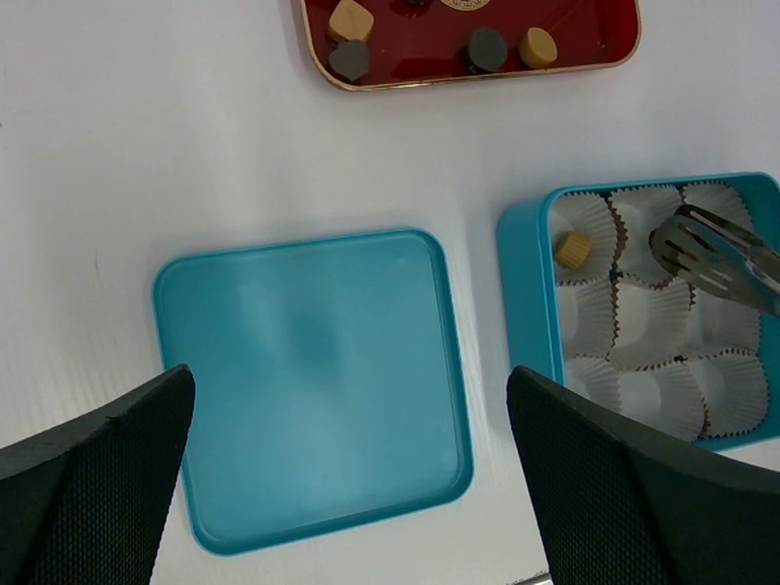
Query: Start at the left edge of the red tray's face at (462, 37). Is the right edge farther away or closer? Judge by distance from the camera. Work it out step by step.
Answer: Normal (right, down, forward): [0.28, -0.05, -0.96]
Result: Farther away.
